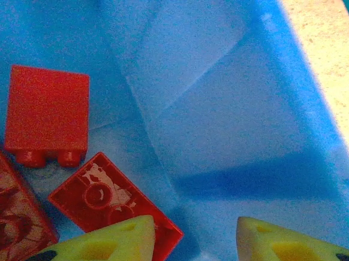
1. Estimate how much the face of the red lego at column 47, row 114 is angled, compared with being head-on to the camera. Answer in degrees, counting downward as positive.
-17
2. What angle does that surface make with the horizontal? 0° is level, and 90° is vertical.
1°
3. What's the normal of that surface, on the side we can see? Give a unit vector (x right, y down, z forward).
(0.39, -0.24, -0.89)
